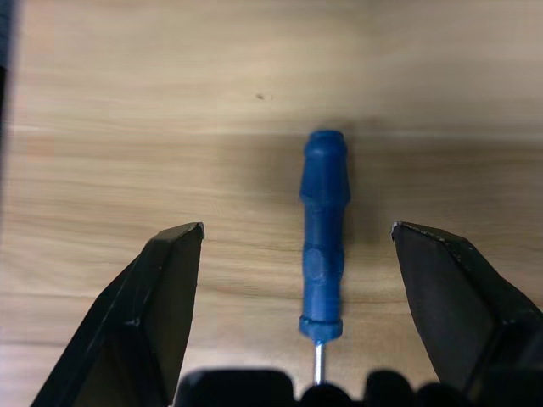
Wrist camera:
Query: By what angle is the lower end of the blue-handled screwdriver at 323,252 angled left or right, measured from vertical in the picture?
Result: Left by 1 degree
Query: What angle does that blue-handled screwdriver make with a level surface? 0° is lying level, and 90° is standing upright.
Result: 2 degrees
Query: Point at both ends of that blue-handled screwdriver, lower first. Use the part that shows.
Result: 319,384 and 325,130
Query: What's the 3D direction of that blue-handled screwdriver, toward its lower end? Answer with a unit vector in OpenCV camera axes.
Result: x=-0.03, y=1.00, z=-0.03
